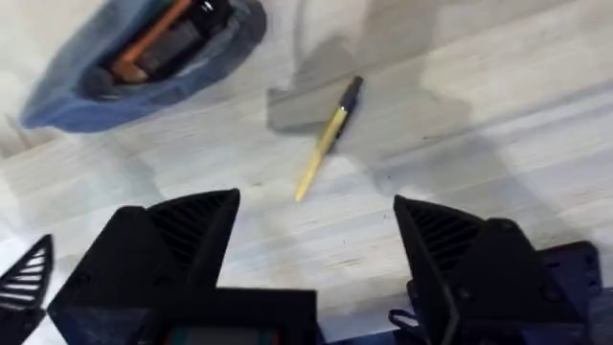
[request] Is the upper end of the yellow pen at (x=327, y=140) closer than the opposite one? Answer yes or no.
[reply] yes
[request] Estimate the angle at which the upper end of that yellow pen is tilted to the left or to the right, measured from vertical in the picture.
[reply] 29 degrees right
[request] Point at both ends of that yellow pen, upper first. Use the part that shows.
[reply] (x=361, y=77) and (x=295, y=200)
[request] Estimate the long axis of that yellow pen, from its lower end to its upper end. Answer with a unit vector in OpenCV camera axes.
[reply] x=0.43, y=-0.80, z=-0.40
